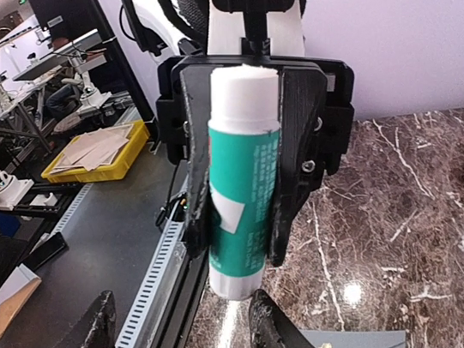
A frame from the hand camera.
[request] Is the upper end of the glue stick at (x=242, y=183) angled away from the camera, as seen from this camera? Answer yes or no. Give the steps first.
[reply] Ends: upper (x=244, y=65); lower (x=233, y=300)
Axis, lower to upper (right, down, forward): [0.02, -0.92, -0.38]
Result: no
